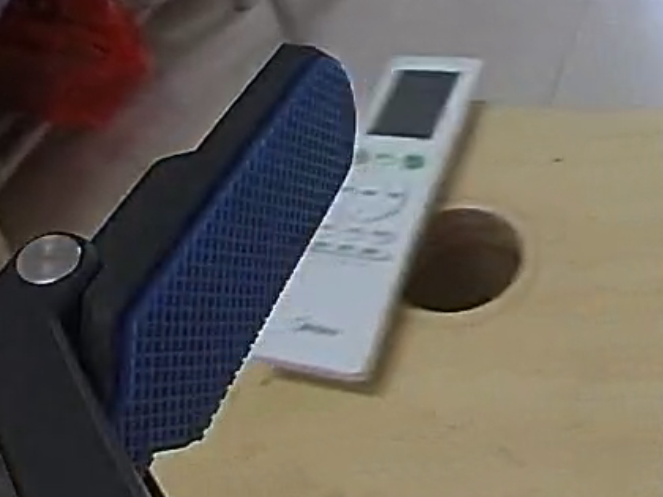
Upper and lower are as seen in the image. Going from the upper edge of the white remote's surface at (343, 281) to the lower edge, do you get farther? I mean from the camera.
No.

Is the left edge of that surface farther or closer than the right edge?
Farther.

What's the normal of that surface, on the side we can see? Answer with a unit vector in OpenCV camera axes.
x=-0.30, y=-0.62, z=-0.72

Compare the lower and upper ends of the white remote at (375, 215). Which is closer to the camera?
Lower.

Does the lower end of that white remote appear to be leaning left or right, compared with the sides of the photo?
Left.

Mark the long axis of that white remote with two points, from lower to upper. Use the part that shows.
(311, 384) and (445, 45)

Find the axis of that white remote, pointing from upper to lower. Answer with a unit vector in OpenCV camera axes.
x=-0.34, y=0.76, z=-0.55

